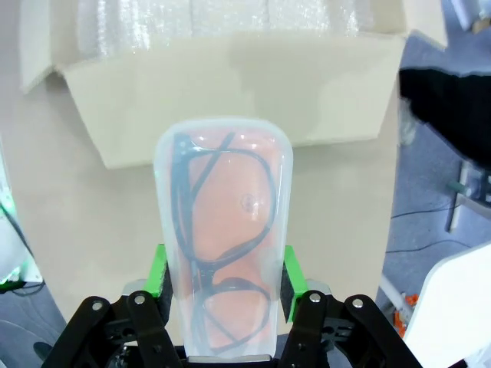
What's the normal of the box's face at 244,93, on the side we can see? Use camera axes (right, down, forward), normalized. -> [0.14, 0.73, -0.67]
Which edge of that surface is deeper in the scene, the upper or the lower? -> the lower edge
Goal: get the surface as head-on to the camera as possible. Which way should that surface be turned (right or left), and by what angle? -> turn it 9° left
